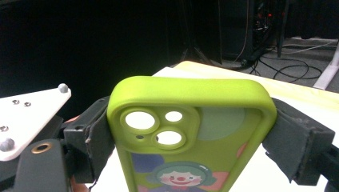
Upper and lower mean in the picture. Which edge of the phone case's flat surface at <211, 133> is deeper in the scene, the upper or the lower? lower
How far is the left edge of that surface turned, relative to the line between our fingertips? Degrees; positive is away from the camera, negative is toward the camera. -1
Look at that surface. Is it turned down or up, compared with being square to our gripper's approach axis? down
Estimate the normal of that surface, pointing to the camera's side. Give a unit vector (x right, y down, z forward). (0.02, 0.60, -0.80)
